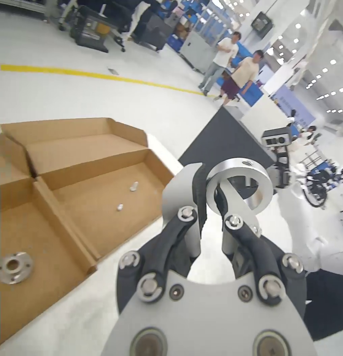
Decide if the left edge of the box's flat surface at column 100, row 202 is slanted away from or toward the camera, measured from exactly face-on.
Toward the camera
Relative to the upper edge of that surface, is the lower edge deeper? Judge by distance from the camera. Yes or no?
No
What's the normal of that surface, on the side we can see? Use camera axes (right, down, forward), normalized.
(0.46, -0.57, -0.67)
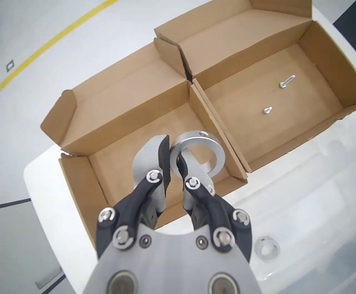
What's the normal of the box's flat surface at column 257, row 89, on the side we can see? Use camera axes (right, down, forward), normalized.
(-0.08, -0.08, -0.99)
